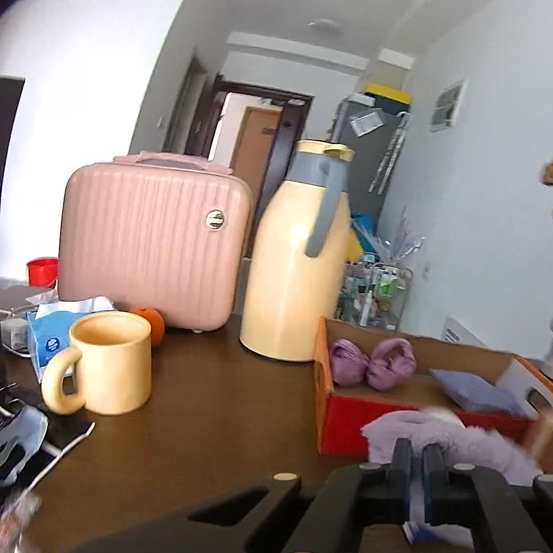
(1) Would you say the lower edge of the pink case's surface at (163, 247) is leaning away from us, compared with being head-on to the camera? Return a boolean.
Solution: True
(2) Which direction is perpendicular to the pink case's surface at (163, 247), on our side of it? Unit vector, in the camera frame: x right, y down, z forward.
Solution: (0.08, 0.24, -0.97)
